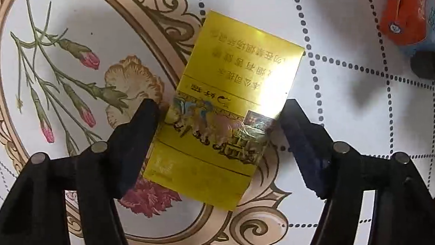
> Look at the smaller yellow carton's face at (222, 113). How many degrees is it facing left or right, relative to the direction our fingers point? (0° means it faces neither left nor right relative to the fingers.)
1 degree left
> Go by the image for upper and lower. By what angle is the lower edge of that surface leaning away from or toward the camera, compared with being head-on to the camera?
7 degrees away
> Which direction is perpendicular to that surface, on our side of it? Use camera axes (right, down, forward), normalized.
(0.00, 0.17, -0.99)
